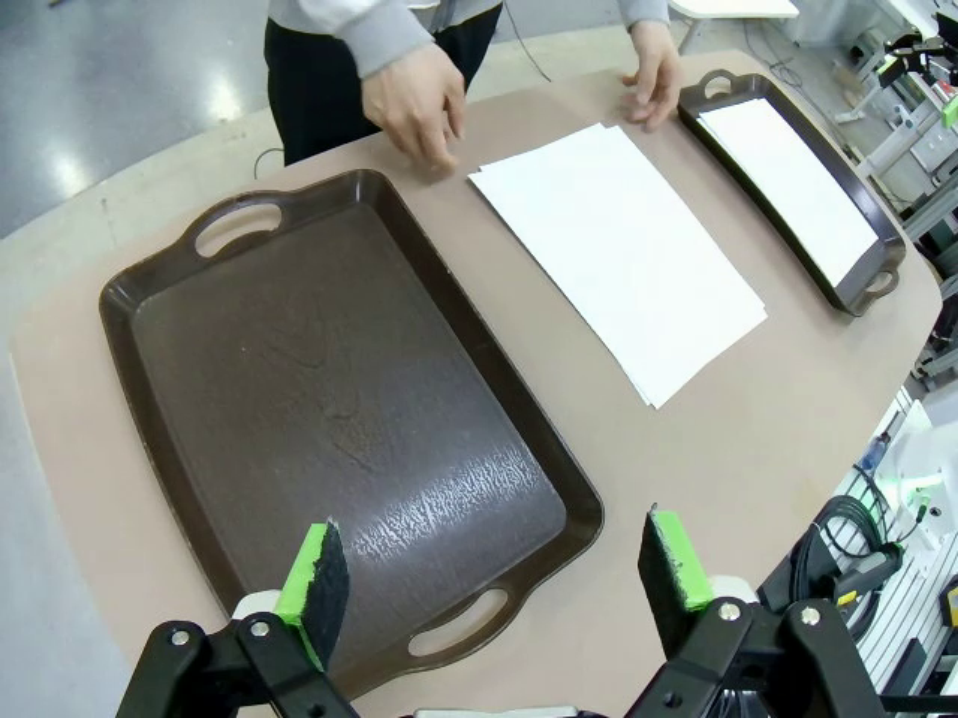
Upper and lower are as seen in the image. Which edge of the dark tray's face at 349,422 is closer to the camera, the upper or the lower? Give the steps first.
Normal (right, down, forward): x=0.20, y=-0.36, z=-0.91
Result: Lower.
